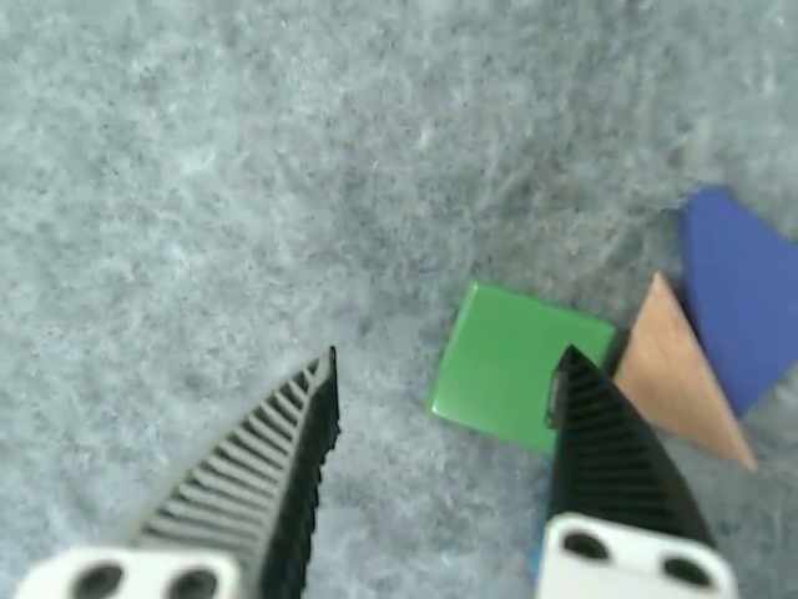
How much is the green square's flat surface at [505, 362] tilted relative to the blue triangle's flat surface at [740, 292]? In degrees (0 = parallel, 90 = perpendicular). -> 2 degrees
